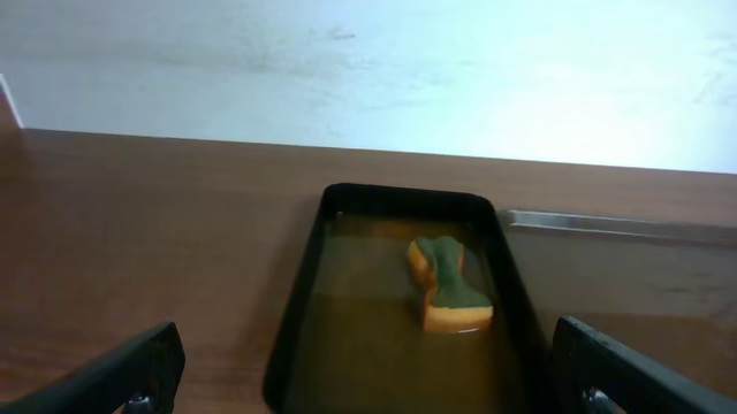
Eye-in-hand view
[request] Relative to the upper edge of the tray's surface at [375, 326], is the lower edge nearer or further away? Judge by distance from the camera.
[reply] nearer
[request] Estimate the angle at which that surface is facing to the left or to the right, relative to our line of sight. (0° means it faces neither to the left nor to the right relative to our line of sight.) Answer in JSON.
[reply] {"direction": "right", "degrees": 4}
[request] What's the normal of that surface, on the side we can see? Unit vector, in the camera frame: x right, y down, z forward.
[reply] x=0.05, y=-0.83, z=-0.55
